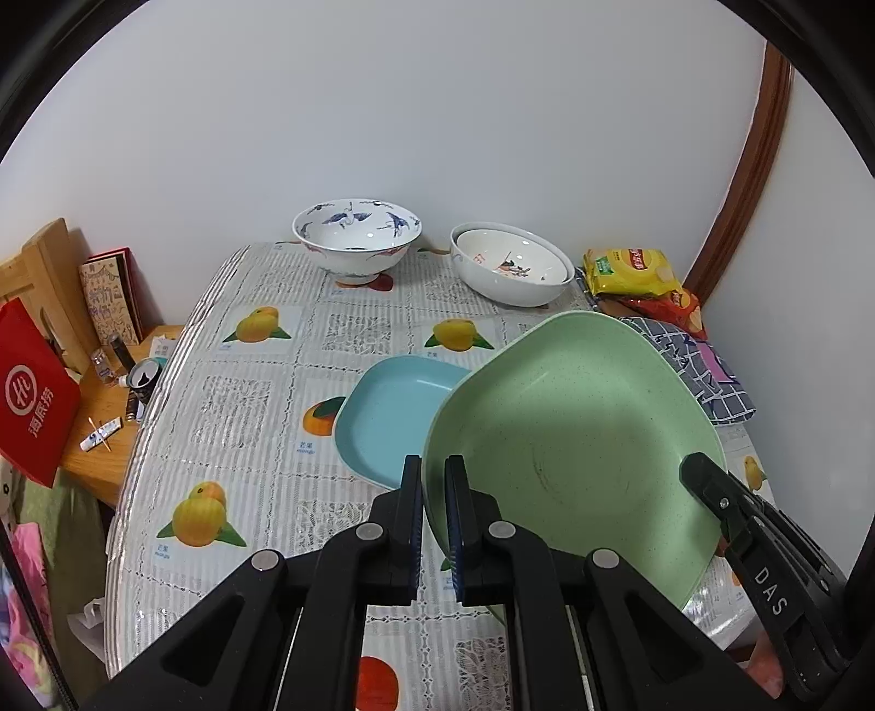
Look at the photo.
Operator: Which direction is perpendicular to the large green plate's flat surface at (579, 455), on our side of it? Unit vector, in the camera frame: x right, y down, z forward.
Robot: x=0.11, y=-0.46, z=-0.88
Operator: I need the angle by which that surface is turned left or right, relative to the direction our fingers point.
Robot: 6 deg right.
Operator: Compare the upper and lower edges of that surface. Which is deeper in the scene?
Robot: The upper edge.
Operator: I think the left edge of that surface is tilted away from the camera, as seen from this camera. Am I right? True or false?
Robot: False.
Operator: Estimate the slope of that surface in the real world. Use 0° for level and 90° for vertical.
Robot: 17 deg.
